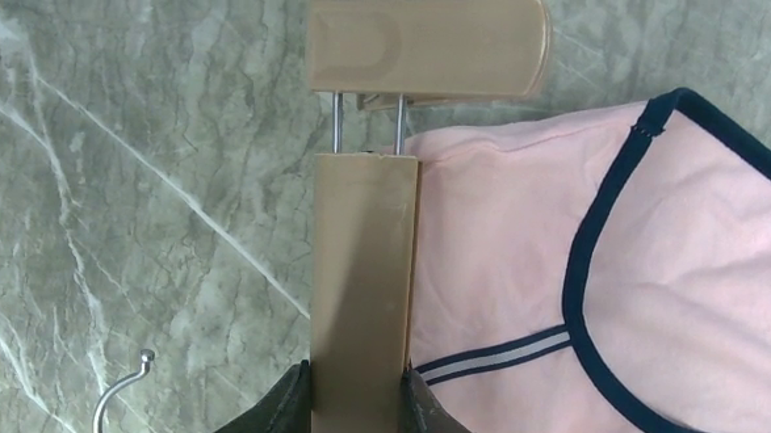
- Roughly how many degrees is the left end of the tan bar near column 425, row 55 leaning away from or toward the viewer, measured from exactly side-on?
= Away by 6°.
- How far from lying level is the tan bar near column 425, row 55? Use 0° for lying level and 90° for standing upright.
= 3°.
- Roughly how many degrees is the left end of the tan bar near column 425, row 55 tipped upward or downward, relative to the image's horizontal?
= Up by 2°.
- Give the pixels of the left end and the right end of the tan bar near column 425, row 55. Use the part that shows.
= column 306, row 51 and column 546, row 60
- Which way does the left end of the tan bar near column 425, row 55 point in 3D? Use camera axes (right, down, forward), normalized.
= x=-0.98, y=-0.08, z=0.16
